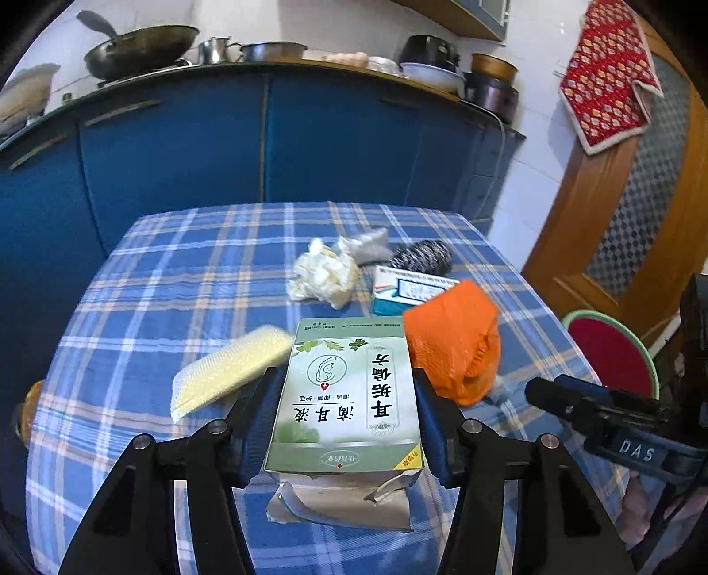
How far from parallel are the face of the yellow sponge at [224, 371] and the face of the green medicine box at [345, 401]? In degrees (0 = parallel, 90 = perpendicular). 13 degrees
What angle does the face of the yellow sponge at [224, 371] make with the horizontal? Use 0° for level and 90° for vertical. 0 degrees
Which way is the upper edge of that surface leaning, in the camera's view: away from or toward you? Away from me
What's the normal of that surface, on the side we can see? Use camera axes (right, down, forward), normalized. (0.13, -0.76, -0.63)
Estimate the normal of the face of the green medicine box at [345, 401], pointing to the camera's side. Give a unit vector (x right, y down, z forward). (-0.08, -0.83, -0.55)
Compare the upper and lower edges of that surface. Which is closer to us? The lower edge
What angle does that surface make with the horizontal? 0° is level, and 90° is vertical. 13 degrees
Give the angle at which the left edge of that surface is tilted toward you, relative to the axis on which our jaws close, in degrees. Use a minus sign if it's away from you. -6
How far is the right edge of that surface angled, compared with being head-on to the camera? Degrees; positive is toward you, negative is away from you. 6
